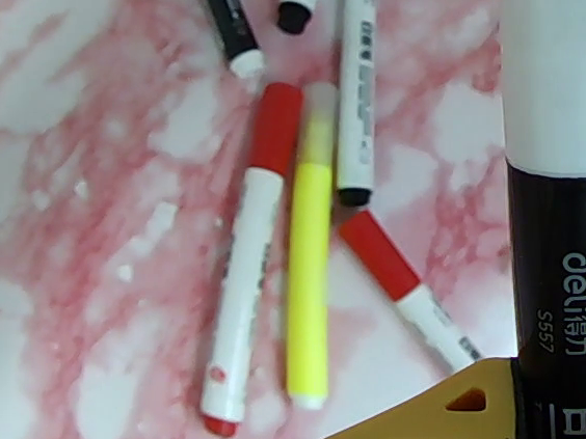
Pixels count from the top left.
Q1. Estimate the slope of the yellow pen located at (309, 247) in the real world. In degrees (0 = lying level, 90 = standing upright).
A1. 1 degree

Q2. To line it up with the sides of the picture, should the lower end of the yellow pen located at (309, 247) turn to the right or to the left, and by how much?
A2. turn it to the right by 3 degrees

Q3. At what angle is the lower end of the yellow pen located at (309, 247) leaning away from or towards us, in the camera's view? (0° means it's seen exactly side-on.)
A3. towards us by 11 degrees

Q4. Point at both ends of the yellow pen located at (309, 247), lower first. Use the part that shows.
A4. (306, 408) and (323, 82)

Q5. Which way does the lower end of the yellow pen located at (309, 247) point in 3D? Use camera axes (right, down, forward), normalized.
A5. x=-0.09, y=0.97, z=-0.21

